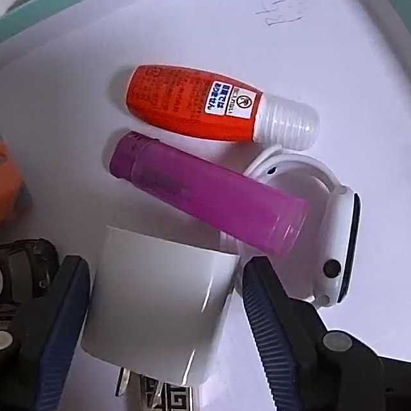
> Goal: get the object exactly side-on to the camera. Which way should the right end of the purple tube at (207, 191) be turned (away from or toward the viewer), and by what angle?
Turn it 33° away from the viewer.
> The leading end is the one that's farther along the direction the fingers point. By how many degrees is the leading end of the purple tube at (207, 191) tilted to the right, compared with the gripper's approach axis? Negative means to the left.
-46
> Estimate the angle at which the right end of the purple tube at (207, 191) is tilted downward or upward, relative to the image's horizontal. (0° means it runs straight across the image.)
26° downward.
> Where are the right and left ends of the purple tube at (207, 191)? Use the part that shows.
(298, 235) and (115, 146)
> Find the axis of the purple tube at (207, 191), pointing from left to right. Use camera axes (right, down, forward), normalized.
x=0.77, y=0.40, z=-0.50
